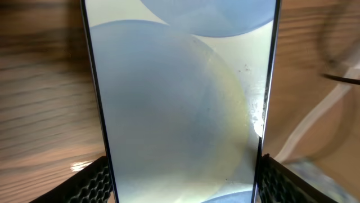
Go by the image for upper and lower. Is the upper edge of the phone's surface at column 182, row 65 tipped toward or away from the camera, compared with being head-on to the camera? Toward
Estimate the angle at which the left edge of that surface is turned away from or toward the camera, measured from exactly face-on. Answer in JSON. {"direction": "toward", "degrees": 3}
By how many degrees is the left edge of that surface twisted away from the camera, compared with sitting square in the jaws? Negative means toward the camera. -3
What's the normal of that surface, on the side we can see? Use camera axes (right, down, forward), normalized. x=0.04, y=0.39, z=-0.92
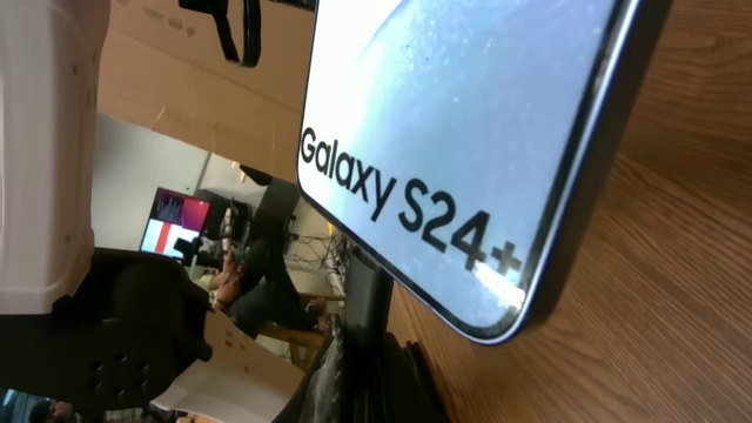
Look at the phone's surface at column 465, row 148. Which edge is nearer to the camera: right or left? Right
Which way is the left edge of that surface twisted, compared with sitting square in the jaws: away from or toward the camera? Away
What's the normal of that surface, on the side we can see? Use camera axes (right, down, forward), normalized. x=-0.80, y=-0.03, z=-0.60
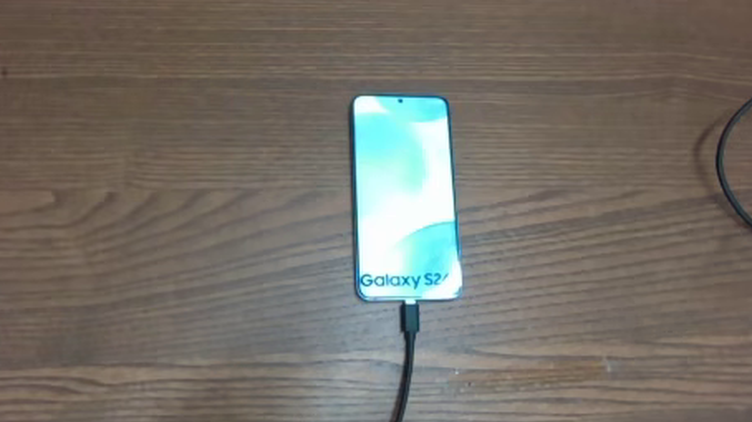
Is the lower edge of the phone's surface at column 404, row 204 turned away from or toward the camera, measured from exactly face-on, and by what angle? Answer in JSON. {"direction": "toward", "degrees": 20}
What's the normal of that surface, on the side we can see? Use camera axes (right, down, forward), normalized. x=0.12, y=-0.33, z=-0.94
